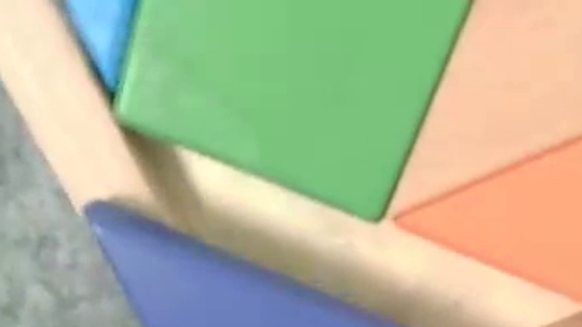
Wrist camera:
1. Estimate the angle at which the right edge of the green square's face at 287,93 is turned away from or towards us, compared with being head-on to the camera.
towards by 4 deg
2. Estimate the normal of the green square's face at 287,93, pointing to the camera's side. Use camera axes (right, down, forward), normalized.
(-0.06, 0.14, -0.99)
